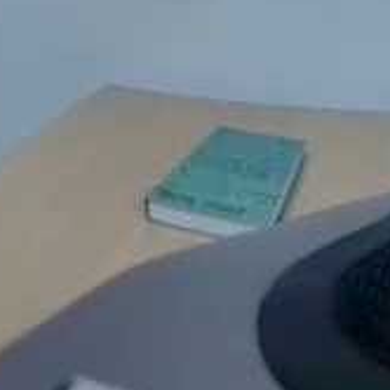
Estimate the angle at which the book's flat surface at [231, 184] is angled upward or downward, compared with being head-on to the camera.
57° upward
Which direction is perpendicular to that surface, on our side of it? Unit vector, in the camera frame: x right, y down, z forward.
[-0.05, -0.82, -0.57]
